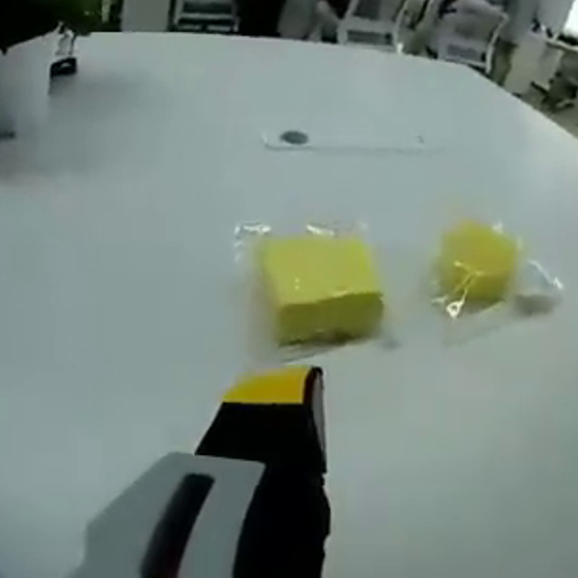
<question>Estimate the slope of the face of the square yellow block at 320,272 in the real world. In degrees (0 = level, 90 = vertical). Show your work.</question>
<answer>Normal (right, down, forward): [0.04, -0.69, -0.72]
Up: [0.04, -0.68, -0.73]
Result: 1°</answer>
